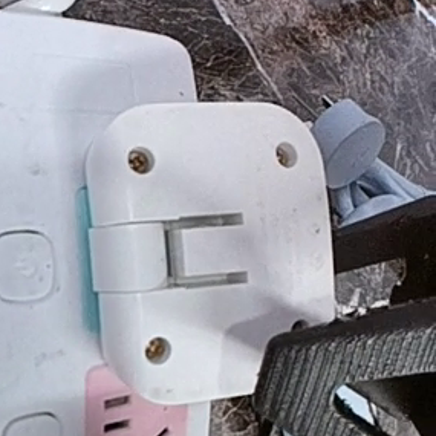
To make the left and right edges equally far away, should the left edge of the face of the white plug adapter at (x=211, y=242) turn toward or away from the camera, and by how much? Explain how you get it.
Normal (right, down, forward): x=0.41, y=-0.07, z=-0.91
Result: Turn it 23° away from the camera.

